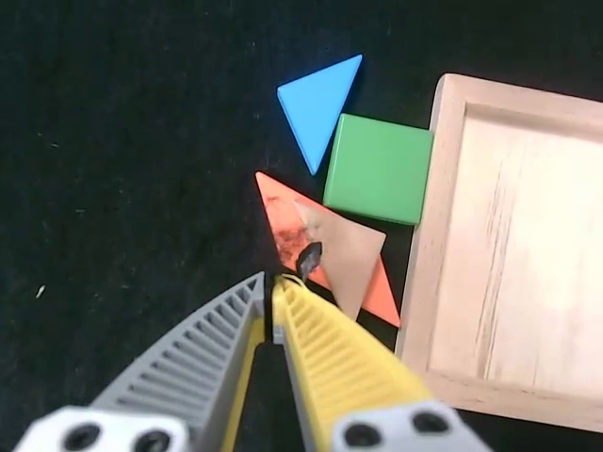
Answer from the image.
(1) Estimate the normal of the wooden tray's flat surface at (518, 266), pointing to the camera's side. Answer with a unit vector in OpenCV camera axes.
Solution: (0.07, -0.07, -1.00)
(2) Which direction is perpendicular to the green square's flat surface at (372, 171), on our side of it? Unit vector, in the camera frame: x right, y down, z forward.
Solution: (0.09, -0.02, -1.00)
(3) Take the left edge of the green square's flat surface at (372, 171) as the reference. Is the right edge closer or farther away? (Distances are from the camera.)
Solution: farther away
